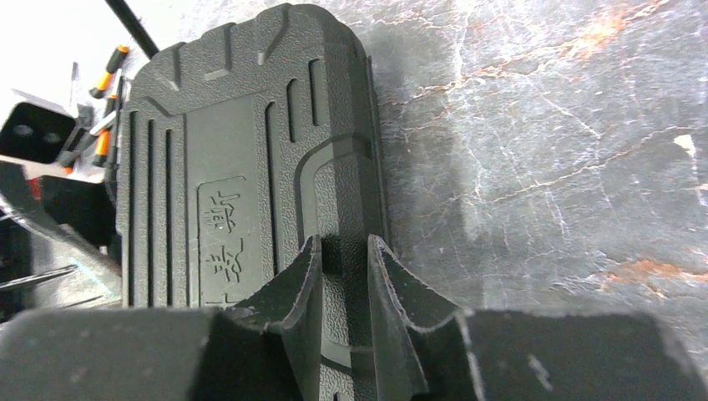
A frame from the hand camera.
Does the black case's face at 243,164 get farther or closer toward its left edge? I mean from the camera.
Farther.
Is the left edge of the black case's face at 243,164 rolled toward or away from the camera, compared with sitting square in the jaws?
Away from the camera.
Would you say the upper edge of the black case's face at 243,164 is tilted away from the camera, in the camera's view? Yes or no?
Yes.
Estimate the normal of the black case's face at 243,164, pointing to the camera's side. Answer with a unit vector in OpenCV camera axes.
x=-0.44, y=-0.09, z=-0.89
